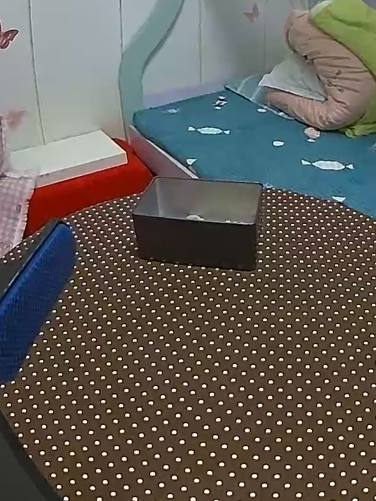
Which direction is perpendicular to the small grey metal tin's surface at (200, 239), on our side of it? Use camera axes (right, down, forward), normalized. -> [-0.24, 0.62, -0.75]
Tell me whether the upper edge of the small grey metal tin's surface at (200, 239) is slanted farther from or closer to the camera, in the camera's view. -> closer to the camera
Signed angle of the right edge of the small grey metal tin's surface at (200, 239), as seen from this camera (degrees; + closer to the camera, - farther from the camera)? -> 15
